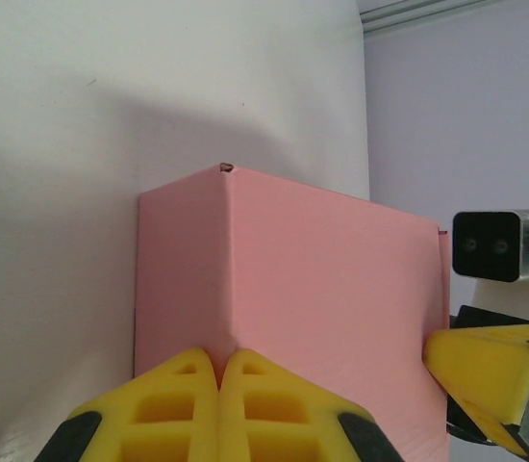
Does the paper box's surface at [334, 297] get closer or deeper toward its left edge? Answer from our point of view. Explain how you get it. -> Normal (right, down, forward): x=0.76, y=-0.07, z=-0.65
Result: closer
